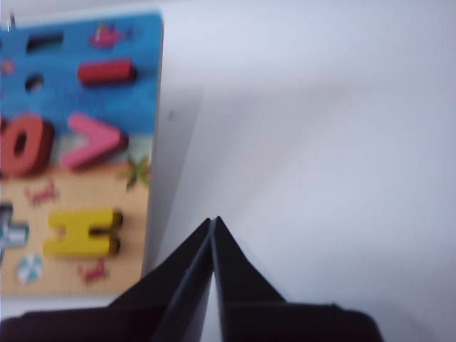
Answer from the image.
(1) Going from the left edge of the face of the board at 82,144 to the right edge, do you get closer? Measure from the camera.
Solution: Yes.
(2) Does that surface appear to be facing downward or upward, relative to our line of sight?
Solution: Up.
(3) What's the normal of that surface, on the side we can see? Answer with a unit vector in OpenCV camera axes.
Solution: x=-0.11, y=-0.39, z=-0.92
